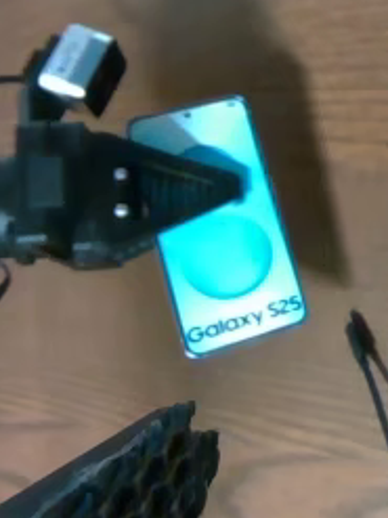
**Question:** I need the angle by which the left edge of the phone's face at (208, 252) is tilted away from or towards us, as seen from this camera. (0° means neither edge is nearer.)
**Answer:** 7° away from us.

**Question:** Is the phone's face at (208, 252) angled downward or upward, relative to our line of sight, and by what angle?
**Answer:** 8° upward.

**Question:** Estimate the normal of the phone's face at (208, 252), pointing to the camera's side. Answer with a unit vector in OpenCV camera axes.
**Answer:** x=-0.15, y=-0.13, z=-0.98

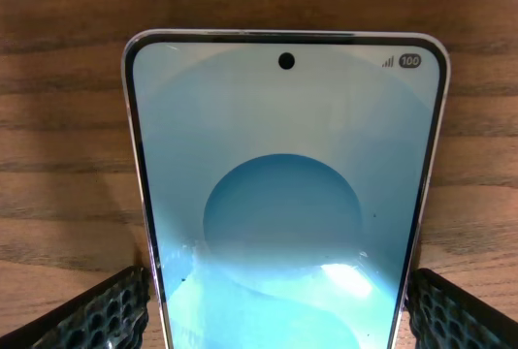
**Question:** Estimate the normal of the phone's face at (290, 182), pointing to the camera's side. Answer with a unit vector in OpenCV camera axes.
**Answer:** x=-0.02, y=0.34, z=-0.94

